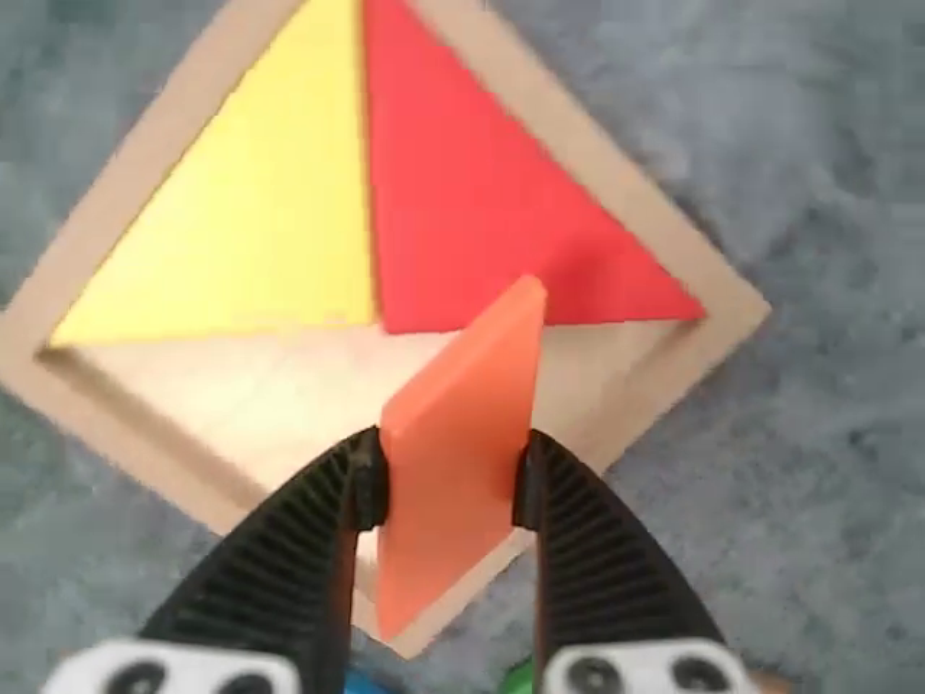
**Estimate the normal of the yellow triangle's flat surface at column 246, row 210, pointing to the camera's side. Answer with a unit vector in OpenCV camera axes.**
[0.04, 0.29, -0.96]

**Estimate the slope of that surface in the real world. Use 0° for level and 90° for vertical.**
1 degree.

